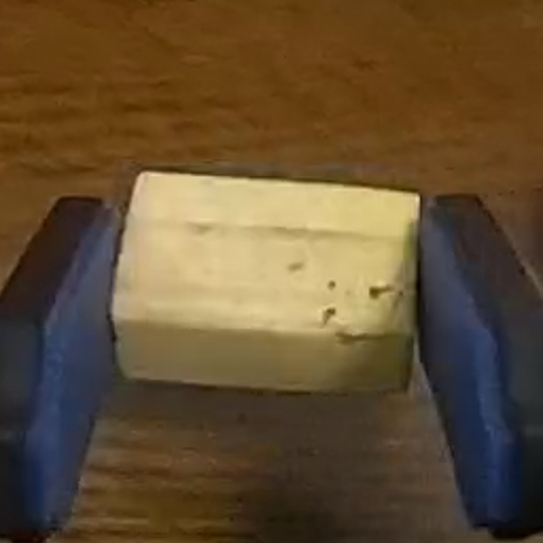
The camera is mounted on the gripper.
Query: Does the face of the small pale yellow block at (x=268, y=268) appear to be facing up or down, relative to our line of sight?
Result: up
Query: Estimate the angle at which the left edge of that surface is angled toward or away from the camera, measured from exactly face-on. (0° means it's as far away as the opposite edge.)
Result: 5° toward
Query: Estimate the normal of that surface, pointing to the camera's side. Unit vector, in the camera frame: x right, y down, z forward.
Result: x=0.07, y=-0.60, z=-0.79
